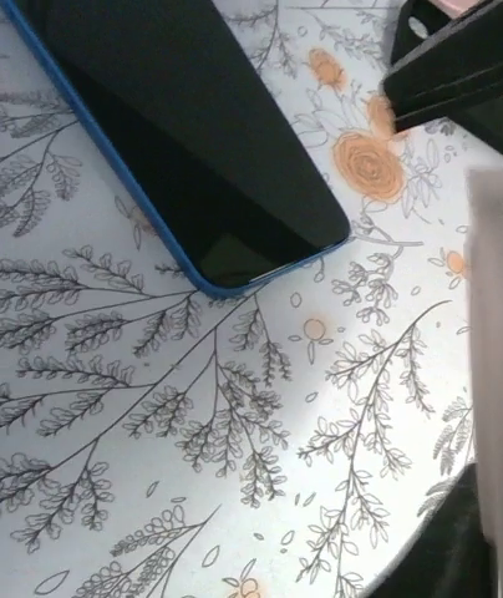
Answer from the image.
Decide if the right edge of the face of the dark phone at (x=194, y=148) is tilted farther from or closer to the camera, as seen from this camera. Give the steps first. Normal (right, down, forward): (0.36, -0.34, -0.87)
Result: Farther.
